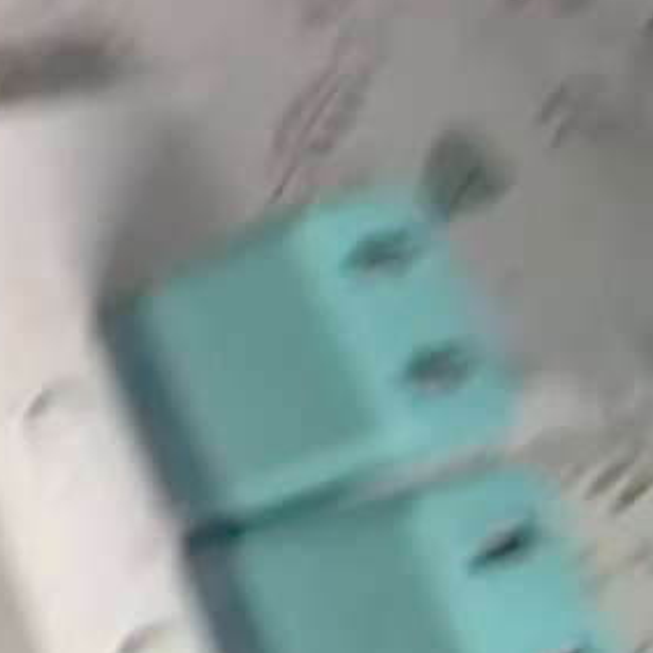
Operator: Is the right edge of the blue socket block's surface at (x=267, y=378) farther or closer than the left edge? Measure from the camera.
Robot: Closer.
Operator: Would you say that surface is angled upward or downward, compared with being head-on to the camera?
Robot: Downward.
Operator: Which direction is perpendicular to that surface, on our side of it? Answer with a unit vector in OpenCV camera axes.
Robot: x=-0.60, y=0.21, z=-0.78
